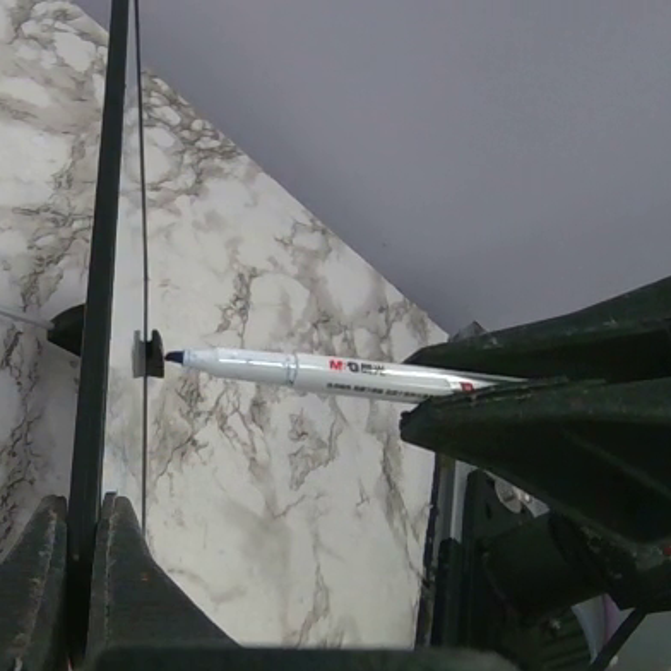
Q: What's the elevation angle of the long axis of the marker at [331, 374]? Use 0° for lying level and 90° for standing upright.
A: 29 deg
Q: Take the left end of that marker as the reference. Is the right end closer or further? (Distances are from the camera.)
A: further
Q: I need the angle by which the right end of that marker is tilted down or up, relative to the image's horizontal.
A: 5 deg down
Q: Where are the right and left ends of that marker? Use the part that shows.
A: [517, 392] and [165, 358]
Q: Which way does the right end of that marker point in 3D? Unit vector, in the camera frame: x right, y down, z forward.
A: x=0.97, y=0.11, z=0.22
